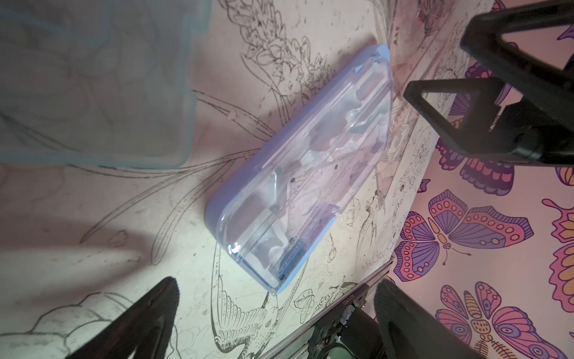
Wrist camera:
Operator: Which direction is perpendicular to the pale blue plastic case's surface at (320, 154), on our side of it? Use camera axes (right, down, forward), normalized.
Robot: [0.62, 0.34, -0.71]
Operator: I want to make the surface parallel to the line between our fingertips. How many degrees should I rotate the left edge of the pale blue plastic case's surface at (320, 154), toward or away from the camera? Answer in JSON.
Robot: {"turn": "away", "degrees": 36}
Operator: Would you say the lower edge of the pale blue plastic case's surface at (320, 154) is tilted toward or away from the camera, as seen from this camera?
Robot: Away.
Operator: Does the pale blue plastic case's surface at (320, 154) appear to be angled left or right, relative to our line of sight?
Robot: Right.
